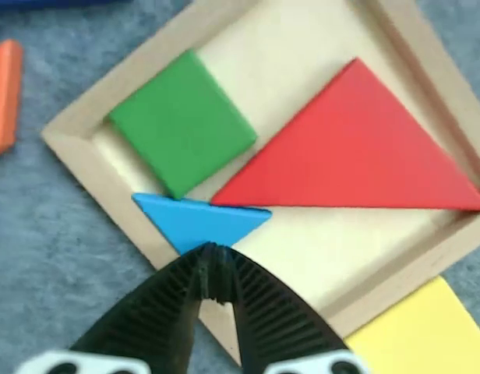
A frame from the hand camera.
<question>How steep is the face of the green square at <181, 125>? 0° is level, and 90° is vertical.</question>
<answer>3 degrees</answer>
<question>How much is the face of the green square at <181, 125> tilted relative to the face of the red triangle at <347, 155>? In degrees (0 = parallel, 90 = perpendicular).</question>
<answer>2 degrees</answer>
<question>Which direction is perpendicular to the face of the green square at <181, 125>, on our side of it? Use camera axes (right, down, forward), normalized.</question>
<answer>[-0.03, 0.15, -0.99]</answer>
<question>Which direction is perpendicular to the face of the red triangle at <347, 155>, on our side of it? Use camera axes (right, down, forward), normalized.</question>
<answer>[0.00, 0.17, -0.99]</answer>
